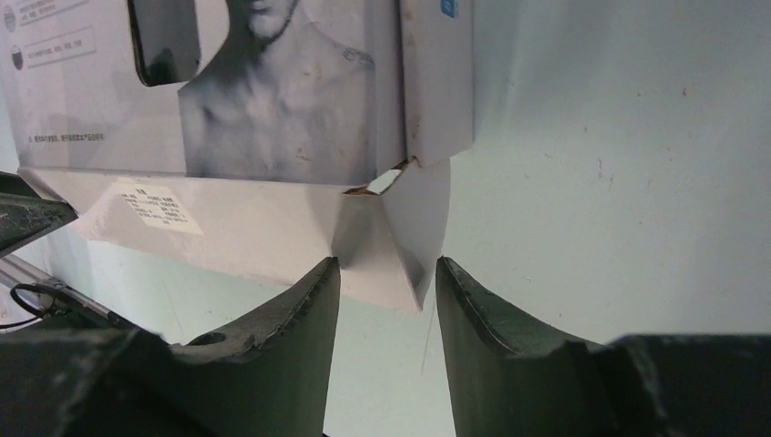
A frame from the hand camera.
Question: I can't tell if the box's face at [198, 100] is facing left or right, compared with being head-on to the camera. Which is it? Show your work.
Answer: Normal (right, down, forward): x=-0.50, y=0.16, z=-0.85
Result: left

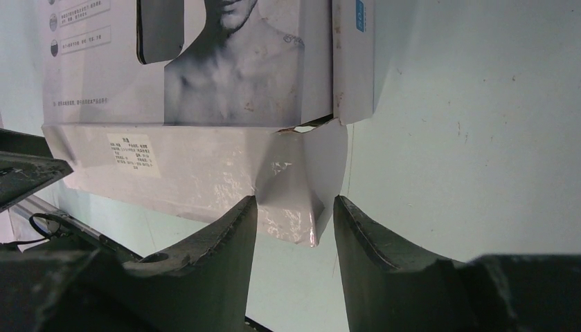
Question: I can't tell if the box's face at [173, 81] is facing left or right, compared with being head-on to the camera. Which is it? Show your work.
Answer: Normal (right, down, forward): x=-0.51, y=0.01, z=-0.86
Result: left

